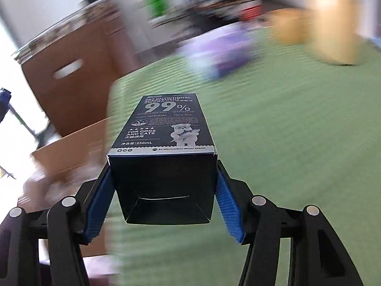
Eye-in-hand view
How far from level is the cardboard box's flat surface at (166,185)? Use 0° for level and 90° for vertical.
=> 64 degrees.
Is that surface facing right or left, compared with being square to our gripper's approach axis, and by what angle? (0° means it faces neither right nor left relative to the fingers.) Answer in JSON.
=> {"direction": "left", "degrees": 3}
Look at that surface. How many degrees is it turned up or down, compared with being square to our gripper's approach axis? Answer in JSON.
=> {"direction": "down", "degrees": 1}
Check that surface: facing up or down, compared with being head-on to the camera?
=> Down.
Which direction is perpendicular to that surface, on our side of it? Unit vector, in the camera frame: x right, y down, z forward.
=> (0.07, 0.41, -0.91)
